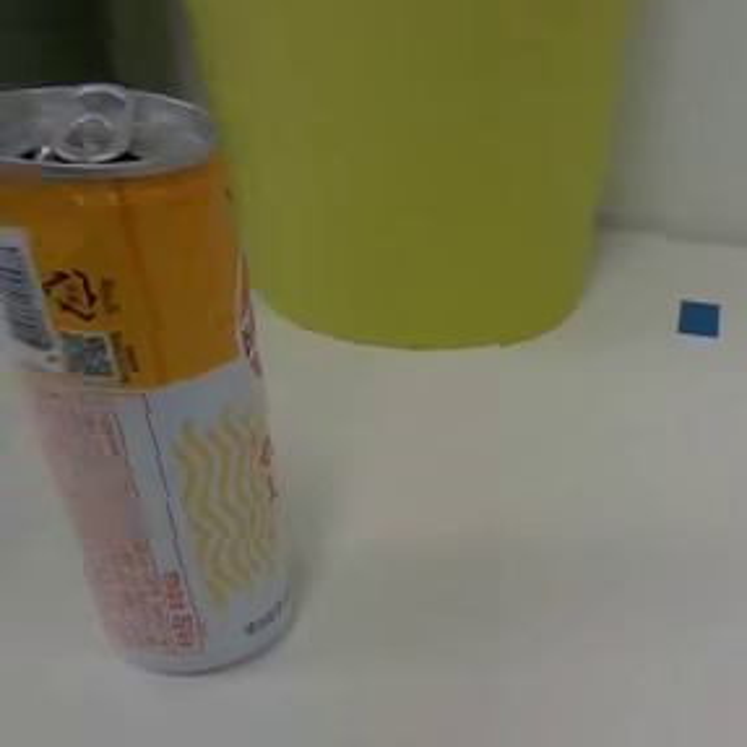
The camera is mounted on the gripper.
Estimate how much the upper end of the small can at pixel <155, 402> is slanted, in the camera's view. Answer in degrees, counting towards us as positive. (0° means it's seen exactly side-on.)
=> 32
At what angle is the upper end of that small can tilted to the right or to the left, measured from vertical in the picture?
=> Left by 10 deg
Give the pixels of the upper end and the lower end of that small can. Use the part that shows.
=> <98, 86> and <203, 670>
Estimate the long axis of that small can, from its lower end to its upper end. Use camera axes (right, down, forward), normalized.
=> [0.02, -0.87, -0.48]
